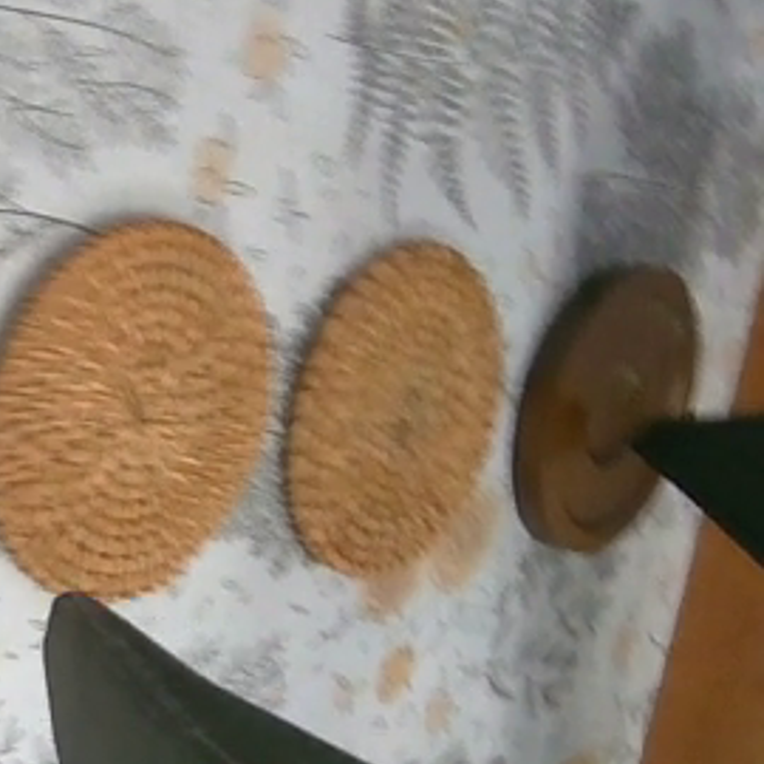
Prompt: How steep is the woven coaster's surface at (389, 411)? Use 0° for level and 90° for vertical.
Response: 0°.

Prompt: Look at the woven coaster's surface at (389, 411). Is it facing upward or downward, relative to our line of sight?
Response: Down.

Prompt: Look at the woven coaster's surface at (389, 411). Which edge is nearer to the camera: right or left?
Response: Left.

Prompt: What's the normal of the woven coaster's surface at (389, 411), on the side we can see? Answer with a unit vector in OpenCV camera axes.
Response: [0.82, 0.16, -0.54]

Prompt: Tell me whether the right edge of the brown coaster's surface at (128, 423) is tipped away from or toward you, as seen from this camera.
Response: Away.

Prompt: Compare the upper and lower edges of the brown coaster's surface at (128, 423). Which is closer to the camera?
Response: Upper.

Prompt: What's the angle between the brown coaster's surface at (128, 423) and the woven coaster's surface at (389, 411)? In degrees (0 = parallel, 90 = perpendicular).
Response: 2°.

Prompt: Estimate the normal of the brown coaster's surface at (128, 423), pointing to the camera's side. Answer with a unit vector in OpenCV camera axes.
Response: [0.81, 0.18, -0.55]

